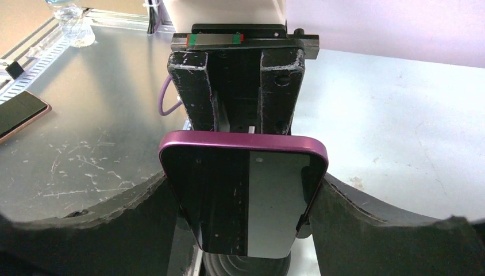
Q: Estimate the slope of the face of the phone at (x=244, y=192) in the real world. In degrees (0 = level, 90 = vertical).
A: 85°
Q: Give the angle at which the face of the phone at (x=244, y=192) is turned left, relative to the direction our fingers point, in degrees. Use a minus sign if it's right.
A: 4
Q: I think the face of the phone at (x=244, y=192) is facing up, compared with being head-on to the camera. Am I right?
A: No
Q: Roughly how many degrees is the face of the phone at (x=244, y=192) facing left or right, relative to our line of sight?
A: Left by 8°
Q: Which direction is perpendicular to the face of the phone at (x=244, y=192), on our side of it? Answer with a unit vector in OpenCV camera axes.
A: [-0.08, 0.72, -0.69]
